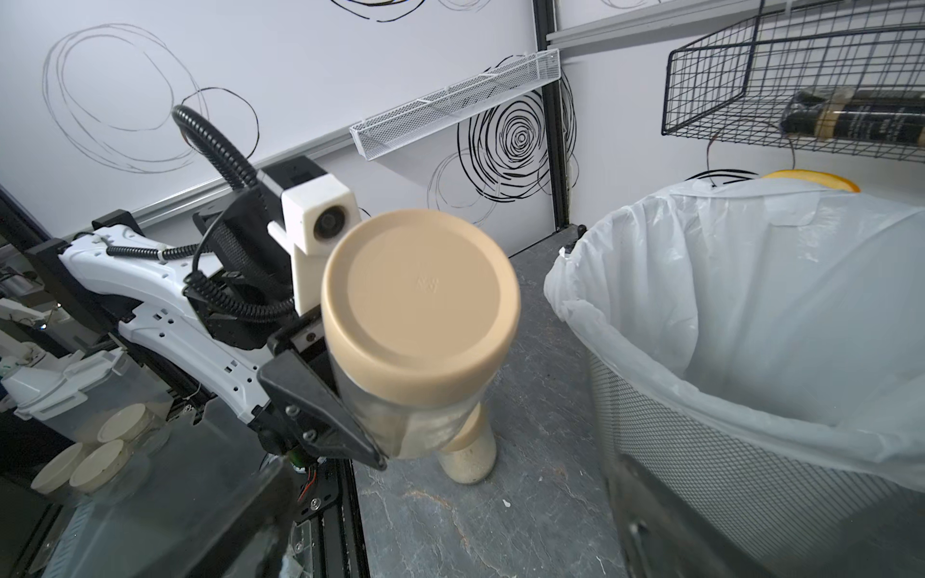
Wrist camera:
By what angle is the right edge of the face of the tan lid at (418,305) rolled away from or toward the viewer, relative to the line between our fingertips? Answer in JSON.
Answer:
{"direction": "away", "degrees": 11}
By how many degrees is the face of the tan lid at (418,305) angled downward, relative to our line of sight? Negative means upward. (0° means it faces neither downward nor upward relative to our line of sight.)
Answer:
-29
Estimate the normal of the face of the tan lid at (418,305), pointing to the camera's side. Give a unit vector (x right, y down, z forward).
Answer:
[0.21, -0.52, -0.83]
